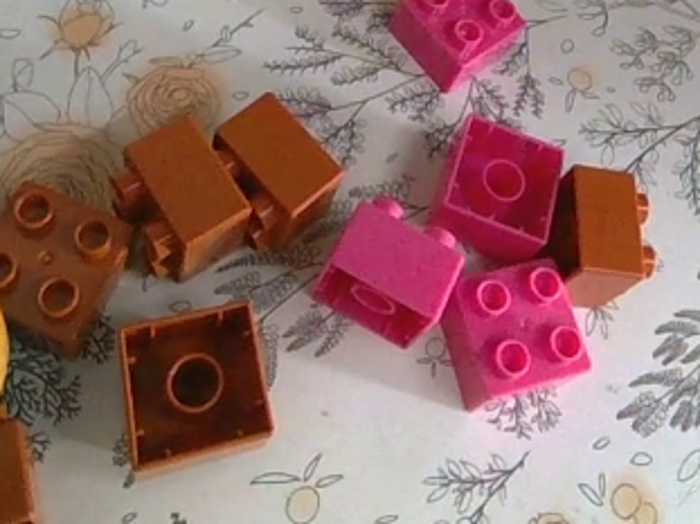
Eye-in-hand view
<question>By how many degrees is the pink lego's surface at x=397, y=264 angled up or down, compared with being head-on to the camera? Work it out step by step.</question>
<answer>Normal (right, down, forward): [0.18, -0.29, -0.94]
Result: Up by 17 degrees.</answer>
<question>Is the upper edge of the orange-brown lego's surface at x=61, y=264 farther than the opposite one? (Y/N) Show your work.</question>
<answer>Normal (right, down, forward): [0.15, -0.27, -0.95]
Result: Y</answer>
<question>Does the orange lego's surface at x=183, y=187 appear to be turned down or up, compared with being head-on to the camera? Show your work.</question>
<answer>Normal (right, down, forward): [0.19, -0.30, -0.93]
Result: Up.</answer>
